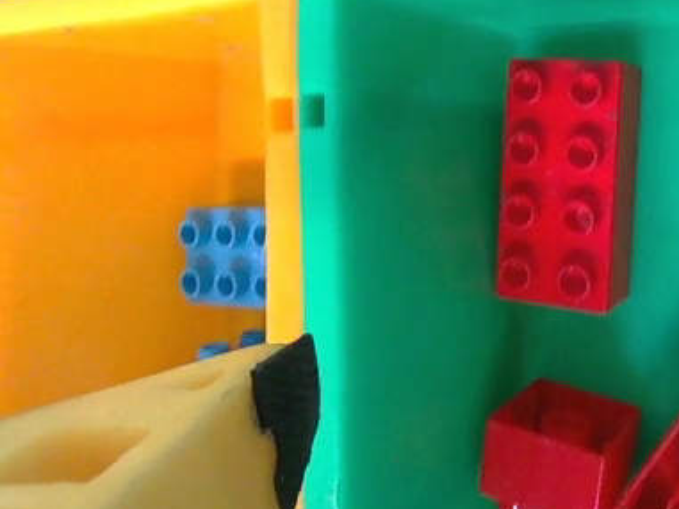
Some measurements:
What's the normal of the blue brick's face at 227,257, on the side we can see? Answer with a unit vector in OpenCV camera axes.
[-0.63, 0.10, -0.77]
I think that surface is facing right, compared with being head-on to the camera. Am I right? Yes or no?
No.
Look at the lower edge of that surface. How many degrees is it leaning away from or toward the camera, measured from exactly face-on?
Away from the camera by 7 degrees.
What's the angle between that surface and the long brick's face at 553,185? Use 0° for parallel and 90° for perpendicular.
3 degrees.
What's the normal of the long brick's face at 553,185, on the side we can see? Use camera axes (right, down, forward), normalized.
[-0.59, 0.13, -0.80]
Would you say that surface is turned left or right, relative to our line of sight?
Left.
